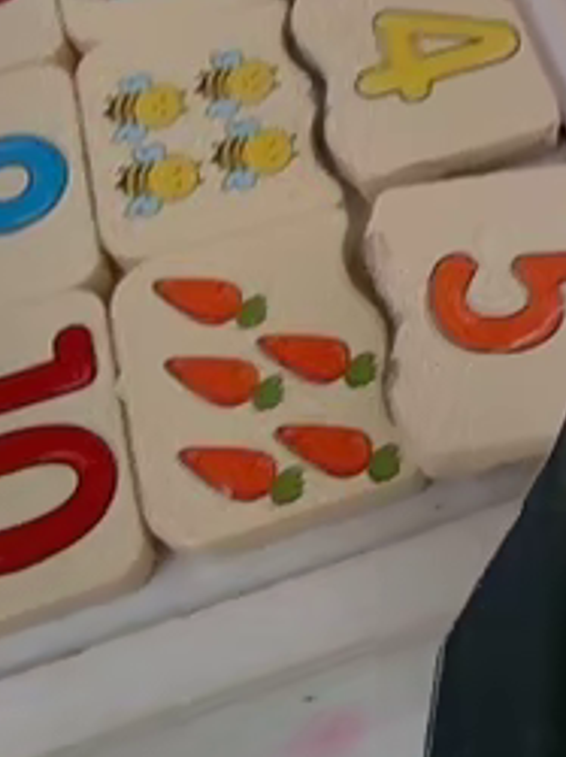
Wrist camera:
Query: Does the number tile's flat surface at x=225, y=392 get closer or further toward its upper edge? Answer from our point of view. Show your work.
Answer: Normal (right, down, forward): (-0.21, -0.48, -0.85)
Result: Further.
